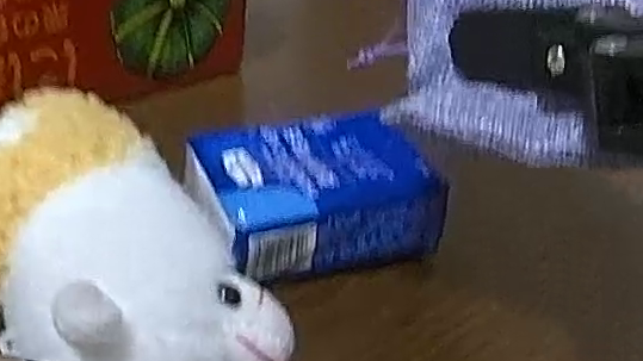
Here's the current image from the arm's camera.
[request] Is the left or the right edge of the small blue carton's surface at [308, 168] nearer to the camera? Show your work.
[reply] Normal (right, down, forward): (0.10, -0.85, -0.51)
Result: left
